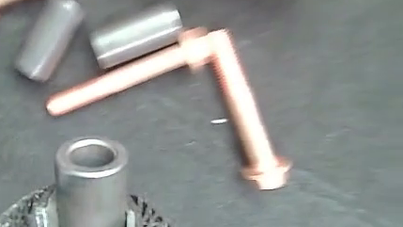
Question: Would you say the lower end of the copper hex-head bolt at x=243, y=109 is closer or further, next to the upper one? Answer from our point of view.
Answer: further

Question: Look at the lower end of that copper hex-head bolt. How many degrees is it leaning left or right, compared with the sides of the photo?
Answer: 20 deg right

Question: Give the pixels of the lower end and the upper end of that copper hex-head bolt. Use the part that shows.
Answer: x=273, y=189 and x=215, y=30

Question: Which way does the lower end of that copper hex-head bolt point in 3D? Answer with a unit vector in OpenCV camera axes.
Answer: x=0.34, y=0.88, z=0.32

